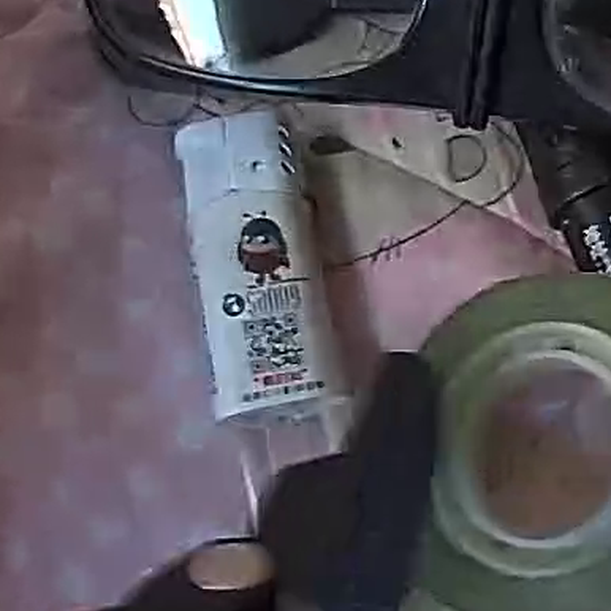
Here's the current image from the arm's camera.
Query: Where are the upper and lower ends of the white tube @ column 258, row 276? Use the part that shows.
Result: column 236, row 115 and column 286, row 436
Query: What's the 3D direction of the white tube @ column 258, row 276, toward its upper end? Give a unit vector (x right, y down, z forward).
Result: x=-0.16, y=-0.92, z=0.34
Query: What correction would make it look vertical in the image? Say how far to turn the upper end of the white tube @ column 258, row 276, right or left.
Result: turn it 9° right
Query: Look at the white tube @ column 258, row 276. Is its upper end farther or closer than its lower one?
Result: farther
